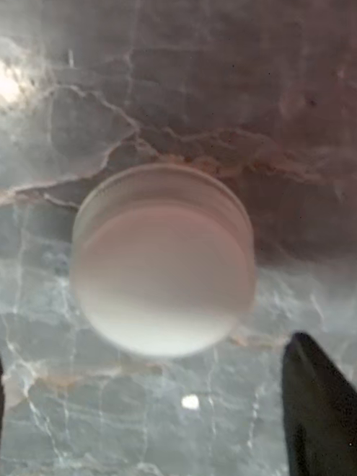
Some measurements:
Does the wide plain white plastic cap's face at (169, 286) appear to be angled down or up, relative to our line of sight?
Down
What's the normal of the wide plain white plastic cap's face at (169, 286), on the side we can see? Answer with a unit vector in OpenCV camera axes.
x=0.01, y=0.52, z=-0.85
